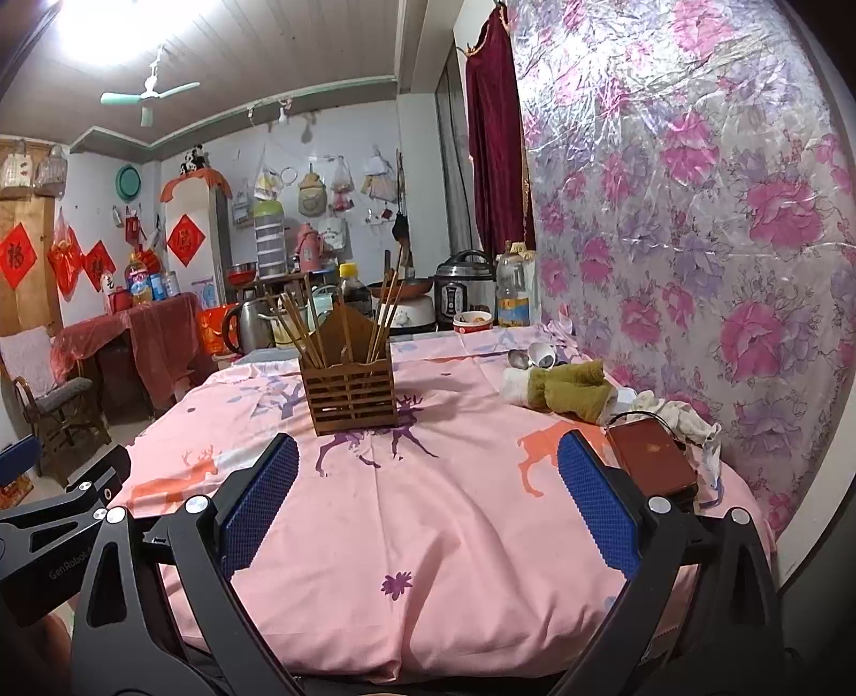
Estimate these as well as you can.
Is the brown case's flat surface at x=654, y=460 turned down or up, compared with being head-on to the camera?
Up.
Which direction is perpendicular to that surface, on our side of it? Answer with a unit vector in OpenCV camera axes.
[-0.26, -0.95, -0.20]
